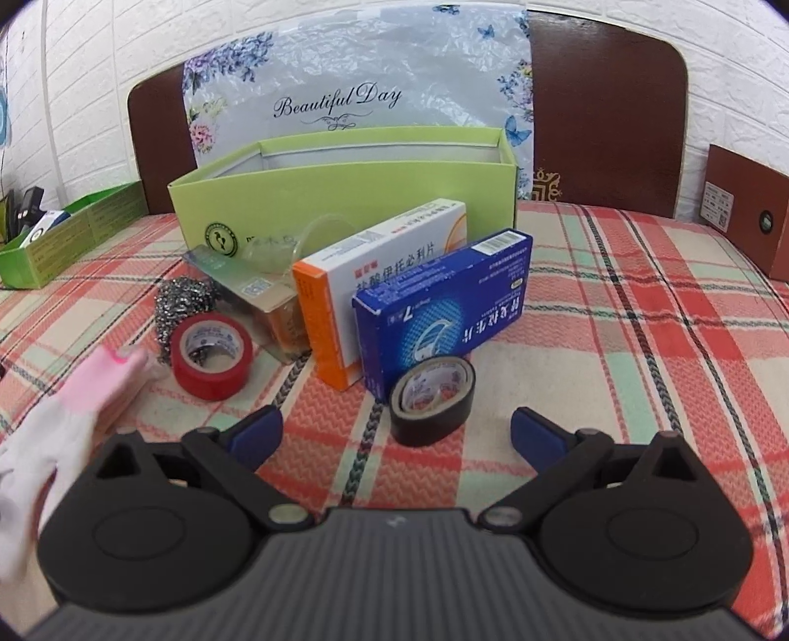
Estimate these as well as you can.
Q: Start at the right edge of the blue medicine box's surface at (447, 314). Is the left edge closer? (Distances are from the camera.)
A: yes
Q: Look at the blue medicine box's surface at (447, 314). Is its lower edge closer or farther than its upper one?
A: farther
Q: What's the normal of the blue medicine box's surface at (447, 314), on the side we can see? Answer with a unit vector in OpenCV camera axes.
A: (0.60, 0.42, -0.68)
